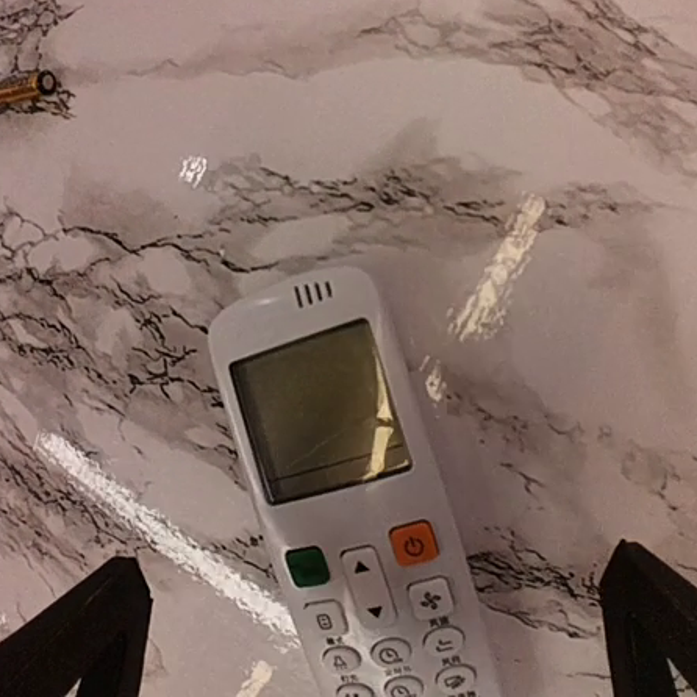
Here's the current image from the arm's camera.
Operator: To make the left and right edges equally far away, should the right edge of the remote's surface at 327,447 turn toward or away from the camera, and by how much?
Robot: Turn it 15° away from the camera
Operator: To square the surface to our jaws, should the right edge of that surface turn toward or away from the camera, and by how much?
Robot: Turn it 10° away from the camera
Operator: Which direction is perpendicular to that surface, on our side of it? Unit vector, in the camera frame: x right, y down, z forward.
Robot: (-0.21, -0.06, -0.98)
